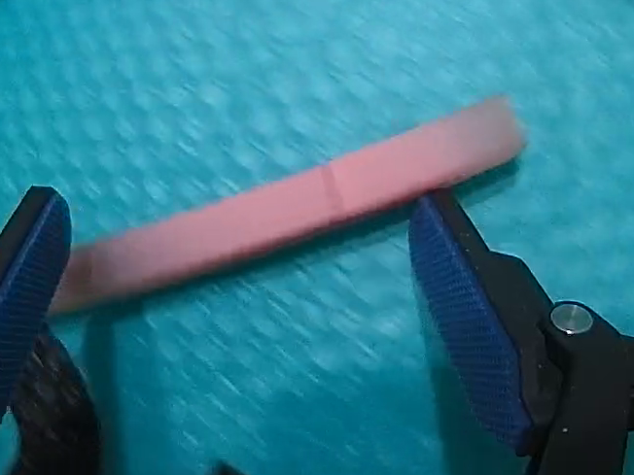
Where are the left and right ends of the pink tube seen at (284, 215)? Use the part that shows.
(44, 288) and (517, 121)
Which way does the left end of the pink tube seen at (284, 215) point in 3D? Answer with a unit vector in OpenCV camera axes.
x=-0.93, y=0.33, z=0.13
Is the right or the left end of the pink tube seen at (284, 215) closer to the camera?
Right.
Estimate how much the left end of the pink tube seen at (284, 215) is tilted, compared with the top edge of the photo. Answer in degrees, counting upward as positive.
-19
